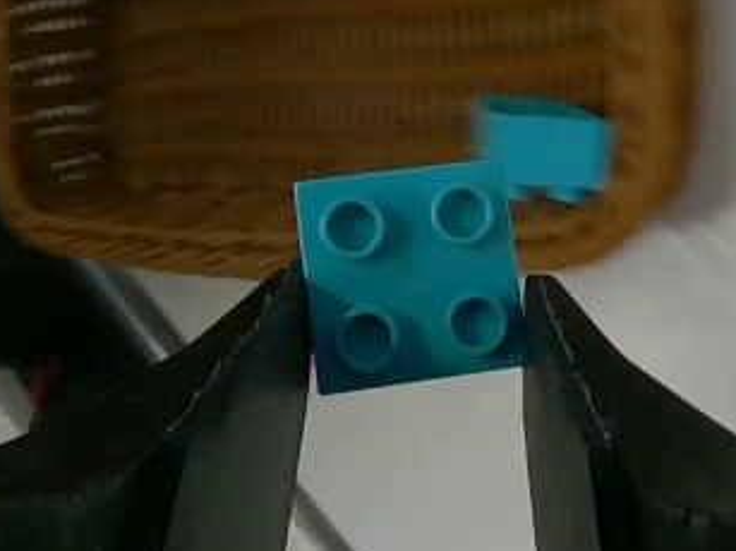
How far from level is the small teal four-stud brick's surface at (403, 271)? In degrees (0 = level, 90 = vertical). 33 deg
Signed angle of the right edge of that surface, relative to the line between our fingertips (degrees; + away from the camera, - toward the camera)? 2
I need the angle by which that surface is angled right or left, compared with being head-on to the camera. left by 1 deg
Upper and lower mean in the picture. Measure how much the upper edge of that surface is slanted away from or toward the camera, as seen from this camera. away from the camera by 1 deg
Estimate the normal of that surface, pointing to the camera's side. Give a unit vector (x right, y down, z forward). x=-0.06, y=-0.01, z=-1.00
